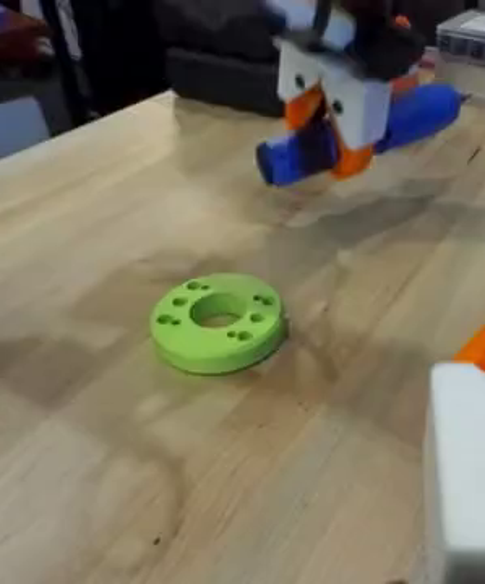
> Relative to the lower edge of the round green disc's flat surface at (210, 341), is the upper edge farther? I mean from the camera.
yes
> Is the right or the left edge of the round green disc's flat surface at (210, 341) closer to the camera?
right
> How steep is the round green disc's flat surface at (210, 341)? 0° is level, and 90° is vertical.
2°
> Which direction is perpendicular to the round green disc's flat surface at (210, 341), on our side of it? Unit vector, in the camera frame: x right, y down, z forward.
[-0.12, -0.78, -0.61]
